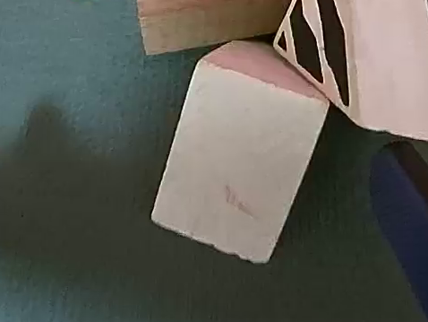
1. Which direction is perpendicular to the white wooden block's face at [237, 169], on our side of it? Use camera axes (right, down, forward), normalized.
[-0.20, 0.37, -0.91]
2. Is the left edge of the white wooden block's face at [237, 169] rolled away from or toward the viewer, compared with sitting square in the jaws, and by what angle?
15° away from the viewer
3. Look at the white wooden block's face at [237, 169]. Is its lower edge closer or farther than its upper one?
Farther
